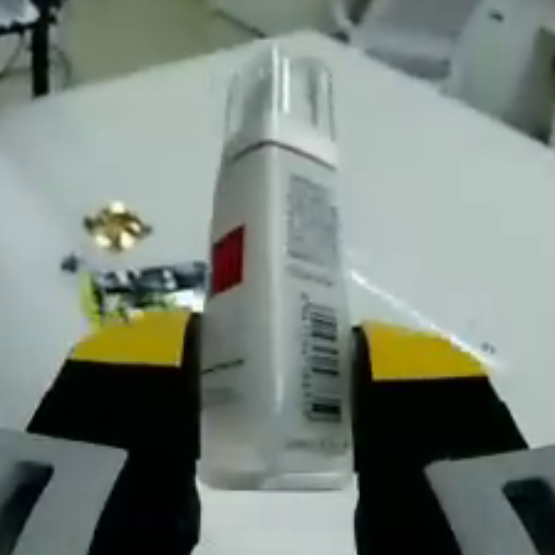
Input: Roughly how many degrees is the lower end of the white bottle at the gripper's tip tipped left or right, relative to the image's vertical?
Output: Left by 1°.
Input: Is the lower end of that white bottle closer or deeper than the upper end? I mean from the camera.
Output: Closer.
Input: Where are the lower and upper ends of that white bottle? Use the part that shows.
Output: 275,490 and 282,48
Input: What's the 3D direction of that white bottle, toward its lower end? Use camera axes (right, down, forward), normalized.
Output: [-0.02, 0.90, -0.43]
